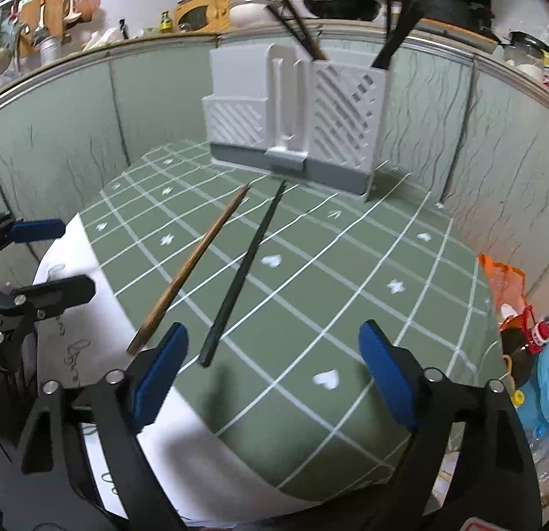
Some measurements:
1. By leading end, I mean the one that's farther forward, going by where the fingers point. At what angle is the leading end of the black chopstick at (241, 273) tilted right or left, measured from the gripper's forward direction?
17 degrees right
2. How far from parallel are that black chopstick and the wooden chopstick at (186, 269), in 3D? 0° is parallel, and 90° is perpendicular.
3 degrees
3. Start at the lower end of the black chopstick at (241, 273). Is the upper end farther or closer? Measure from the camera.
farther
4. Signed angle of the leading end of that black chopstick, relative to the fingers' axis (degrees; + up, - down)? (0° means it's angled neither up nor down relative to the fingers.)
31
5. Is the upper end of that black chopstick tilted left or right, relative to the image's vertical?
right
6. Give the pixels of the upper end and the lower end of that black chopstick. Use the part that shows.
(284, 181) and (201, 366)
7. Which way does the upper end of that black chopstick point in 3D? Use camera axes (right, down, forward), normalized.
x=0.24, y=-0.70, z=0.67
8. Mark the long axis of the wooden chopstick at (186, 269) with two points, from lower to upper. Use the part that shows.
(131, 356) and (249, 185)
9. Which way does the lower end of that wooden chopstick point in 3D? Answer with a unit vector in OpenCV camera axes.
x=-0.29, y=0.69, z=-0.66
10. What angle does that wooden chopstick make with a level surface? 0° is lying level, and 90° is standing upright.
0 degrees
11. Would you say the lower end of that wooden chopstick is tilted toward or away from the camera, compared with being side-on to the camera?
toward the camera
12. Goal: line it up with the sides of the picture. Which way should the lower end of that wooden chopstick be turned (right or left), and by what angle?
turn it 35 degrees right
